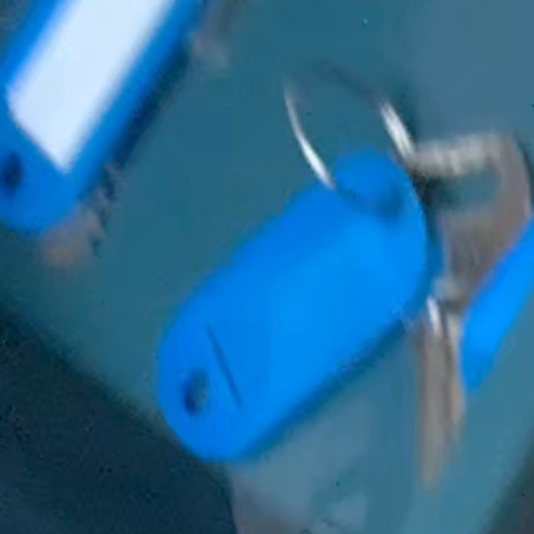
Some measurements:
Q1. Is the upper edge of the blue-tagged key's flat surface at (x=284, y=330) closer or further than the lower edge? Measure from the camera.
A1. Further

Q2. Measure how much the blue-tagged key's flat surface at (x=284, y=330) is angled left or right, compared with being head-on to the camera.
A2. 41° left

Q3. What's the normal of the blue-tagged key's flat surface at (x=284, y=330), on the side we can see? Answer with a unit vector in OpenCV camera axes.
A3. x=-0.63, y=-0.32, z=-0.71

